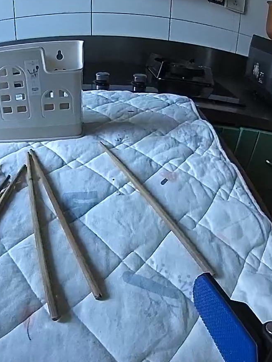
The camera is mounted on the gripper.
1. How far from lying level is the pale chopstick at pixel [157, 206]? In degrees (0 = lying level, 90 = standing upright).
1 deg
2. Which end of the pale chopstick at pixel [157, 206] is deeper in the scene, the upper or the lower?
Upper
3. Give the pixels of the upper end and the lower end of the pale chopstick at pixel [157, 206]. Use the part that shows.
[99, 142] and [211, 273]
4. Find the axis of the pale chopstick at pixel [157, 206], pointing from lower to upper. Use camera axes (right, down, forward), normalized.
(-0.50, -0.57, 0.65)
